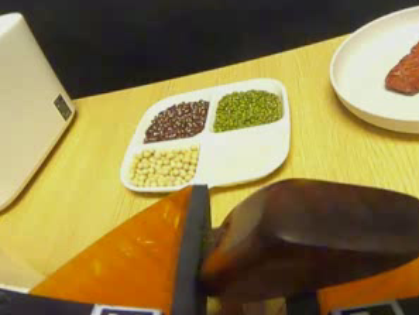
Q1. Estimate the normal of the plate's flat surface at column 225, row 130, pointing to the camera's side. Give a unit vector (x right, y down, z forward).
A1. [-0.34, -0.67, -0.65]

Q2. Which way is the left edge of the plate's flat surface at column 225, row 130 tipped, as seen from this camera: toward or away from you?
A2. Away

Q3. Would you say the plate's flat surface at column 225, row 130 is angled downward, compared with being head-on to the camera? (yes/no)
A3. No

